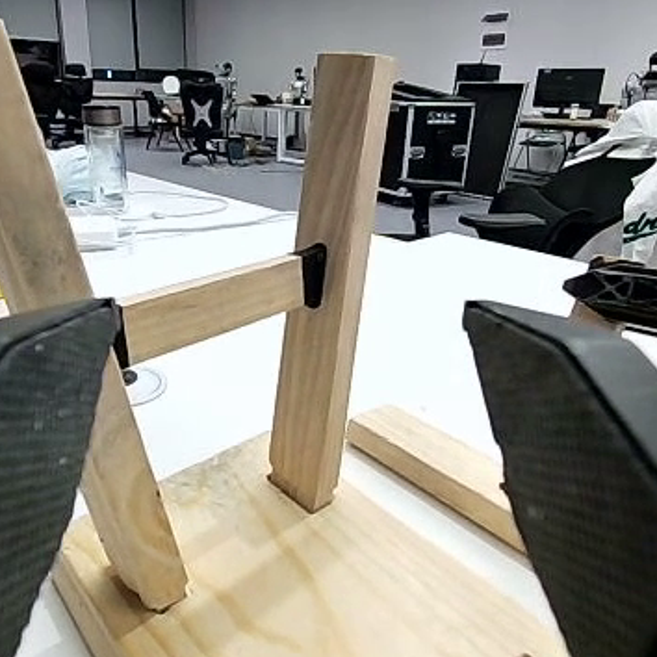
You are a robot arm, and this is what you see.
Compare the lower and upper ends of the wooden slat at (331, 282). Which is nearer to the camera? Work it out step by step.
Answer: Ends: upper (365, 54); lower (297, 508)
Axis, lower to upper (right, down, forward): [0.15, -0.97, -0.21]
Result: the upper end
